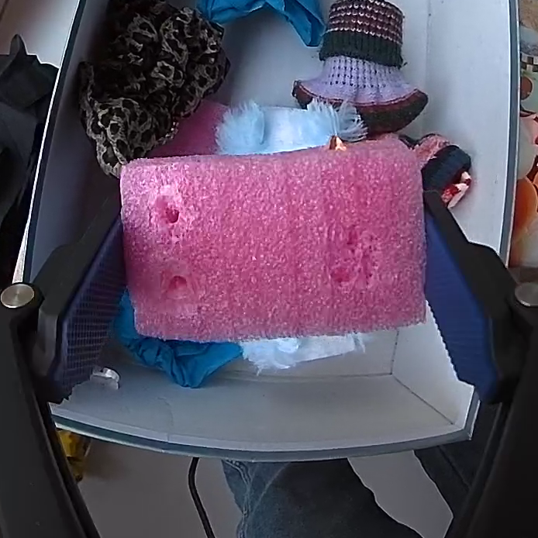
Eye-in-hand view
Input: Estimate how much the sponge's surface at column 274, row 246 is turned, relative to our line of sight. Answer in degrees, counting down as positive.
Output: 13
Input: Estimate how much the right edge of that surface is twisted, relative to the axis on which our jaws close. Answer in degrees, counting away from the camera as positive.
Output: 0
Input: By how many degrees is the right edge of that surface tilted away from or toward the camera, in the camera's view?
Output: Away by 1 deg.
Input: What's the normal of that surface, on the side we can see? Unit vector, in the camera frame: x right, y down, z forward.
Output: [0.00, 0.27, -0.96]
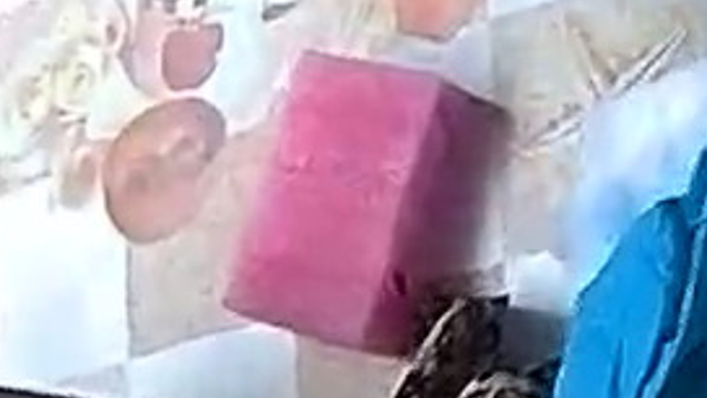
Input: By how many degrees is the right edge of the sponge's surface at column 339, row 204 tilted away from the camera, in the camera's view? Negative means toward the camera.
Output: -31
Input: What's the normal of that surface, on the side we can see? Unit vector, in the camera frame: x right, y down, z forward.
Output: [-0.50, -0.23, -0.84]
